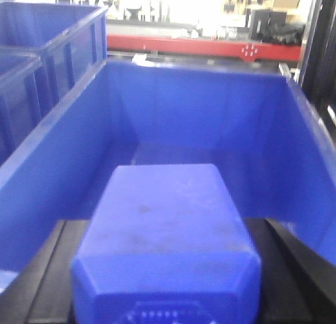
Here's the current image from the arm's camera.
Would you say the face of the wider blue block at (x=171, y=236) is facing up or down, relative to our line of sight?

Up.

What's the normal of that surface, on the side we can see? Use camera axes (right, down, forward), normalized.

(-0.01, -0.91, -0.42)

